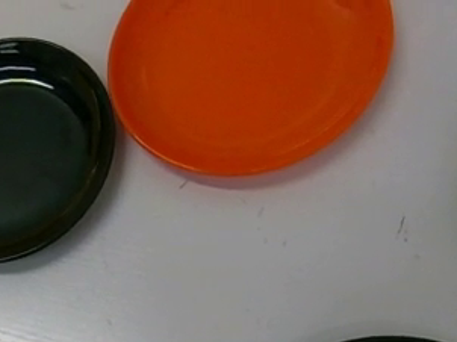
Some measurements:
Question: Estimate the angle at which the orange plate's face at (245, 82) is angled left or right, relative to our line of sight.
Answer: 0°

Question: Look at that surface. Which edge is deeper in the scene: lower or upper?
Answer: upper

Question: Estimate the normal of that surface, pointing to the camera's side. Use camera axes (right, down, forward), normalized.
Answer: (0.00, -0.43, -0.90)

